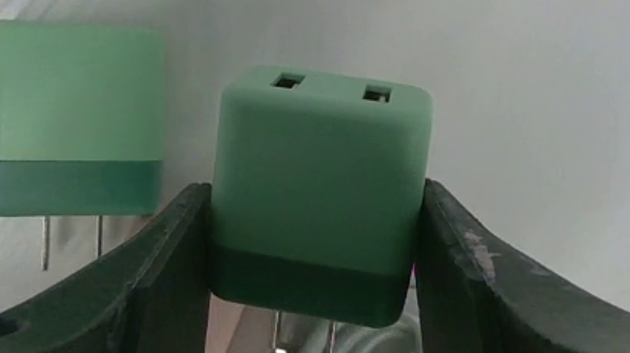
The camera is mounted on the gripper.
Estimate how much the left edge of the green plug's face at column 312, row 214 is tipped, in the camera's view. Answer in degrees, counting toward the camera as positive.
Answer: -6
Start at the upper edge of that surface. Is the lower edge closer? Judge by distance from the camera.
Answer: nope
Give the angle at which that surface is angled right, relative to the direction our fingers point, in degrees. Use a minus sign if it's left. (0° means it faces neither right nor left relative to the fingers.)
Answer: -7
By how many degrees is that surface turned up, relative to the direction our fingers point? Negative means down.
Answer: 38
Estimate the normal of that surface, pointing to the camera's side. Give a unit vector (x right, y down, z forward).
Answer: x=-0.10, y=0.31, z=-0.95
